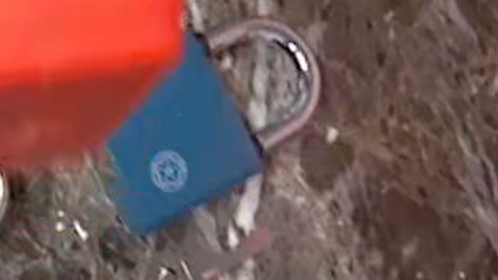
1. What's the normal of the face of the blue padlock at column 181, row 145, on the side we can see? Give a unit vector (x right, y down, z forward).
x=0.39, y=-0.20, z=-0.90
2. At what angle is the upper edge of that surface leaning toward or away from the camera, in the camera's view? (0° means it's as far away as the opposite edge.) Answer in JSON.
{"direction": "away", "degrees": 12}
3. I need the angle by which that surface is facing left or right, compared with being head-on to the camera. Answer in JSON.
{"direction": "right", "degrees": 20}
